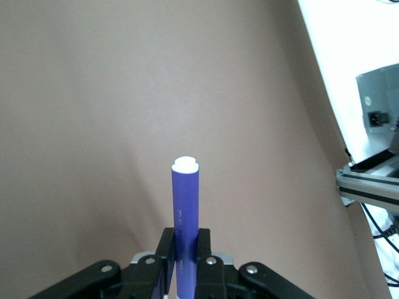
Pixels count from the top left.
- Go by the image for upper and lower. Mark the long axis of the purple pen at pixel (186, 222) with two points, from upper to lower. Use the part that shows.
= (185, 156) and (186, 298)
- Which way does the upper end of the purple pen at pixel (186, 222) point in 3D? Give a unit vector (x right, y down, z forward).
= (0.02, -0.95, -0.31)
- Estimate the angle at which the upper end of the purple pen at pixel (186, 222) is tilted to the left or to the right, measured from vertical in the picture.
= 0 deg
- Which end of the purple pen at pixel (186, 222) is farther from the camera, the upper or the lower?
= The lower end
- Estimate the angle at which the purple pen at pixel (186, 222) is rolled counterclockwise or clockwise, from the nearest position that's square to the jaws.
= 2 deg clockwise
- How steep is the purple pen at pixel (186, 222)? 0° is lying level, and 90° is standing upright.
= 17 deg
